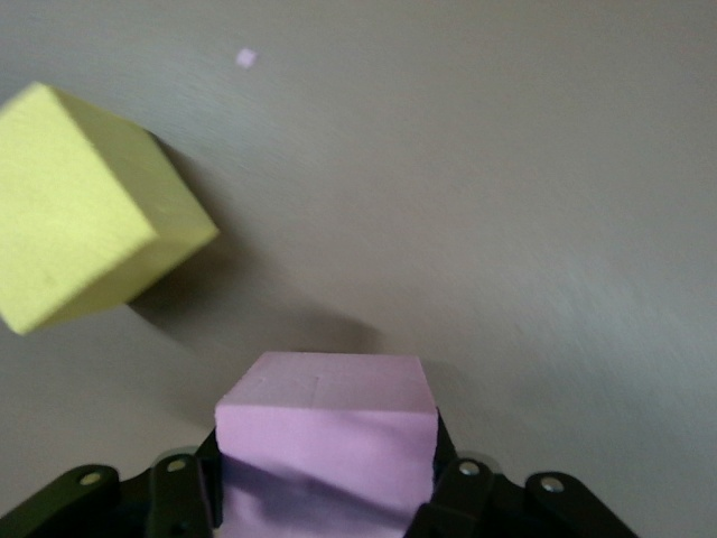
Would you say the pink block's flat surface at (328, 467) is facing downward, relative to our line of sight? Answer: Yes
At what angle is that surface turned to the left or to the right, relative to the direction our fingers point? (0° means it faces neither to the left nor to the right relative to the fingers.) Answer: 1 deg to the left
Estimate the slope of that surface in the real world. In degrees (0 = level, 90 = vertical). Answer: 1 deg
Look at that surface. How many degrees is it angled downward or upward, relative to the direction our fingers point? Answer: 0 deg
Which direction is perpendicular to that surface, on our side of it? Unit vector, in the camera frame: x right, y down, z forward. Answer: x=-0.02, y=0.08, z=-1.00
